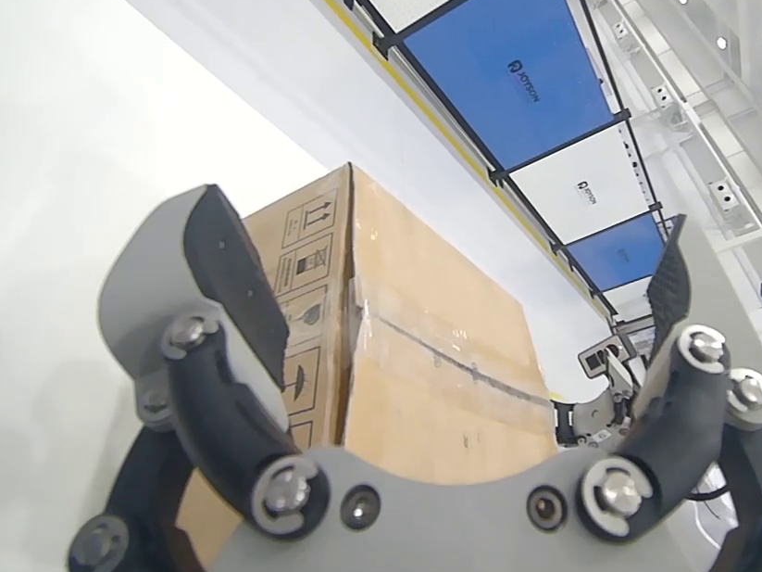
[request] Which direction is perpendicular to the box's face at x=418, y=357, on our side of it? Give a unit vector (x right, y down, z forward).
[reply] (0.79, -0.28, -0.55)
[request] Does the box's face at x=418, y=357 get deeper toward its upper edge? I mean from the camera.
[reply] Yep
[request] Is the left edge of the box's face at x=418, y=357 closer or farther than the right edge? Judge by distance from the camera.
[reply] Closer
